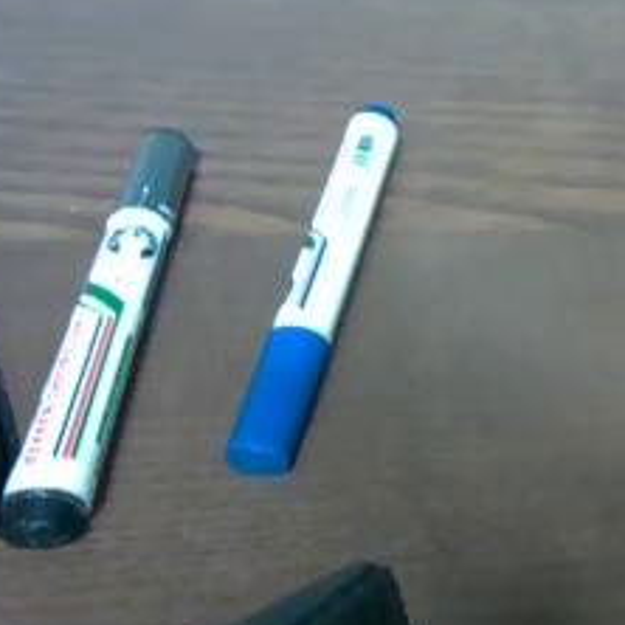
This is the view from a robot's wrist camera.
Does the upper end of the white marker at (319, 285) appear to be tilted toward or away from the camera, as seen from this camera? Away from the camera
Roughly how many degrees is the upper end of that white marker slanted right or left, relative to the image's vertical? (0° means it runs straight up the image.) 19 deg right
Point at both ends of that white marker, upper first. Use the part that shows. (382, 106) and (254, 474)
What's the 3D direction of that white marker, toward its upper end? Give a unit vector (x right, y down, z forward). x=0.23, y=-0.77, z=0.59
